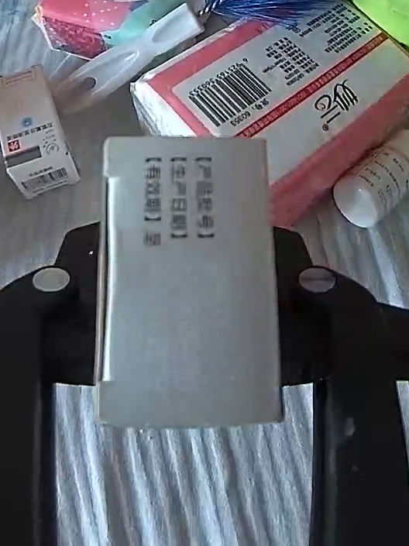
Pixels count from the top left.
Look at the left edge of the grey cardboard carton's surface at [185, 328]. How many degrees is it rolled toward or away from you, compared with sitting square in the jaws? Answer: away by 3°
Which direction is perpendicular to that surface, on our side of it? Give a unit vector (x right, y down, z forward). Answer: (0.01, -0.20, -0.98)
